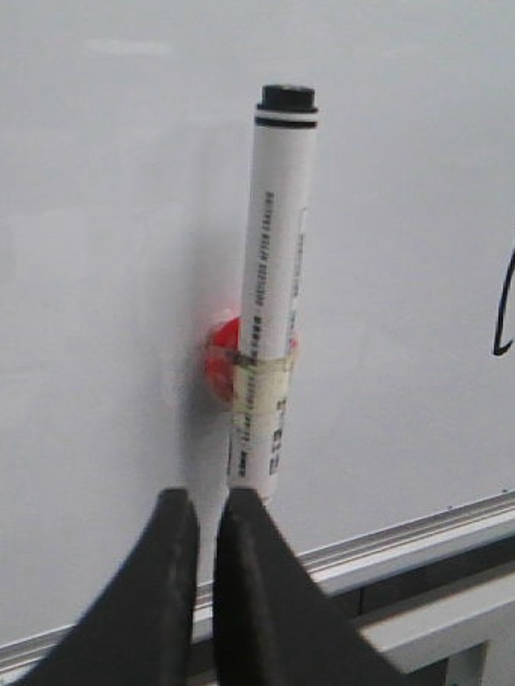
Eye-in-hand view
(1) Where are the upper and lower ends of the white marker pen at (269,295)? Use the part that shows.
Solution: (287,85) and (252,498)
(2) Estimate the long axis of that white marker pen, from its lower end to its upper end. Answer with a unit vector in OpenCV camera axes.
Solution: (0.07, -0.92, -0.38)
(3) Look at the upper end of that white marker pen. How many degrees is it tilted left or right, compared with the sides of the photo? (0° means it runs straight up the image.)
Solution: 5° right
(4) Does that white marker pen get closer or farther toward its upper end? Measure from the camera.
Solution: closer
